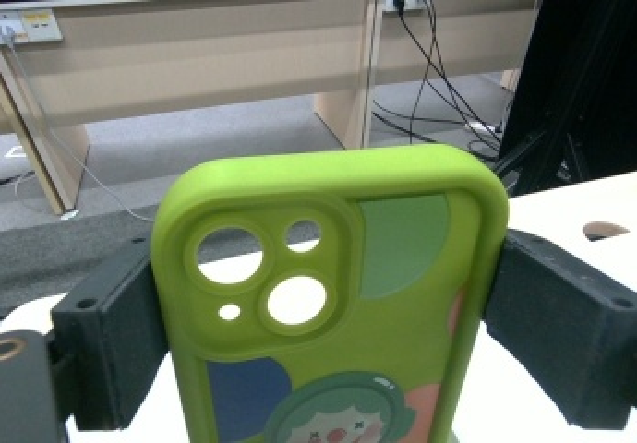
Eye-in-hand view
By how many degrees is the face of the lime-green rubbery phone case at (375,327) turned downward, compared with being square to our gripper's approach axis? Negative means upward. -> 7
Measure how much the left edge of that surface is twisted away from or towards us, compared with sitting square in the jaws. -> 9° towards
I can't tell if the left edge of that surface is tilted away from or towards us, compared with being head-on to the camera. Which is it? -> towards
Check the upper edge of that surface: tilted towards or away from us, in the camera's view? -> towards
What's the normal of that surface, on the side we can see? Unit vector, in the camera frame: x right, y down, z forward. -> x=0.20, y=0.40, z=-0.89
